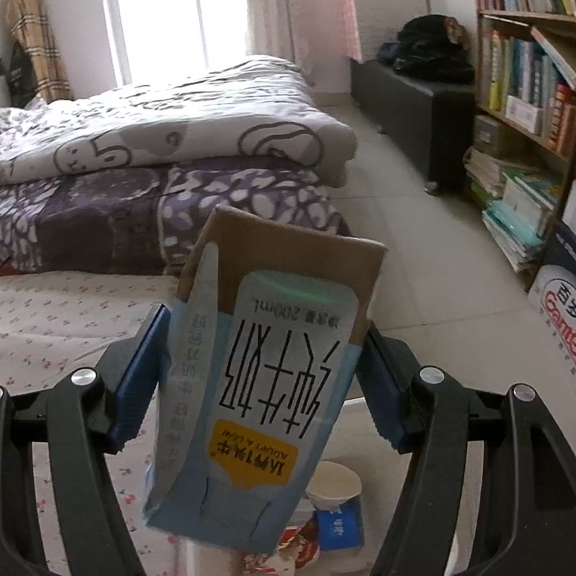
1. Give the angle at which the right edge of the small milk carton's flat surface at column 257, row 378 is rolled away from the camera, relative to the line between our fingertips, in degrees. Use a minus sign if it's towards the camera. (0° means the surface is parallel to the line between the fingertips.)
-7
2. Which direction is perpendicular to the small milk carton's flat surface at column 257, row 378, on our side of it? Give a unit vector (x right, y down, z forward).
[-0.03, -0.06, -1.00]
